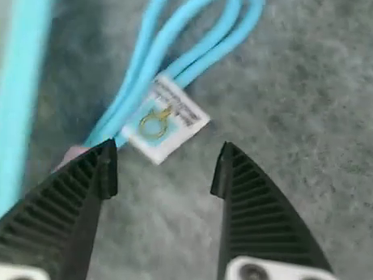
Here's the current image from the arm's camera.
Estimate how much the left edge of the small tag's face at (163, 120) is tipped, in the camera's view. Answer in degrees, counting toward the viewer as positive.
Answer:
4
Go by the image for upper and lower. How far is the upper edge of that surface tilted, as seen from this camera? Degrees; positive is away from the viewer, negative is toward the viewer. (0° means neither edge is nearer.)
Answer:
-8
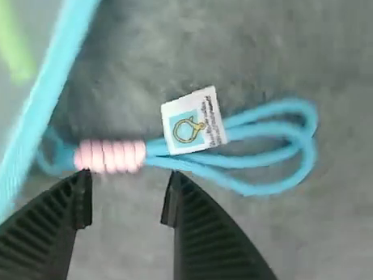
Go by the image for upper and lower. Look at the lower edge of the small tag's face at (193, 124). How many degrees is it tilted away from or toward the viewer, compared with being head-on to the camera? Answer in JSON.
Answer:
{"direction": "away", "degrees": 15}
